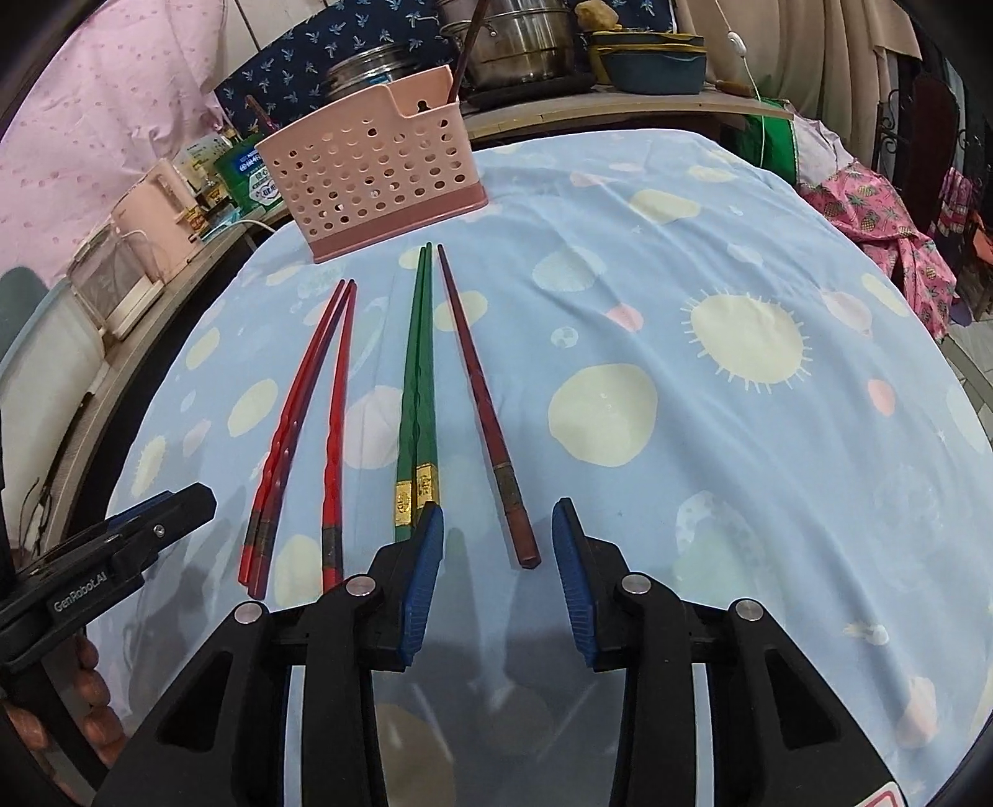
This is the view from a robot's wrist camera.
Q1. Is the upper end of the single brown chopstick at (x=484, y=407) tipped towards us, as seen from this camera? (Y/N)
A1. N

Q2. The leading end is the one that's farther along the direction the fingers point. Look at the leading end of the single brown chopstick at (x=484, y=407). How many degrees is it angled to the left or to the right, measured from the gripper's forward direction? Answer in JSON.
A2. {"direction": "left", "degrees": 16}

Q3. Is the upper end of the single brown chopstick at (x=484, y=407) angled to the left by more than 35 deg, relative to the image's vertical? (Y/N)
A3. N

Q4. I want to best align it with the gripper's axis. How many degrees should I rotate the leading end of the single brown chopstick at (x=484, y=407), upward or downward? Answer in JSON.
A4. {"turn": "down", "degrees": 36}

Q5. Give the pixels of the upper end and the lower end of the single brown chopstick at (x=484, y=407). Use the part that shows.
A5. (x=439, y=245) and (x=531, y=569)

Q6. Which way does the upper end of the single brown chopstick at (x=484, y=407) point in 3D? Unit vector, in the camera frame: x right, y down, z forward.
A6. [-0.23, -0.73, 0.65]

